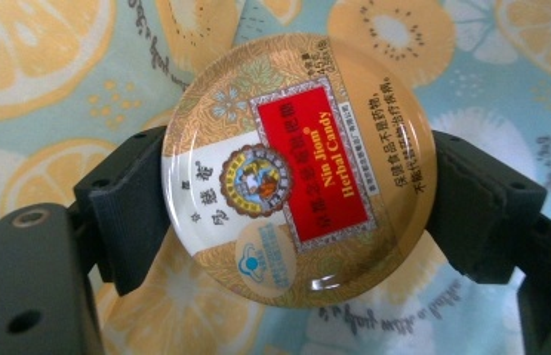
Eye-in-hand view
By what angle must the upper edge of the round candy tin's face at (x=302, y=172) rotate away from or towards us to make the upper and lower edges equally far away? turn it towards us by 1 degree
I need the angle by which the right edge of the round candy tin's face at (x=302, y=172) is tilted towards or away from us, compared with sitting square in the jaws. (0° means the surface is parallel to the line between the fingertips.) away by 1 degree
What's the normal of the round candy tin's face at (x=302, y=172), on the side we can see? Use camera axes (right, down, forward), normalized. x=0.03, y=0.00, z=-1.00
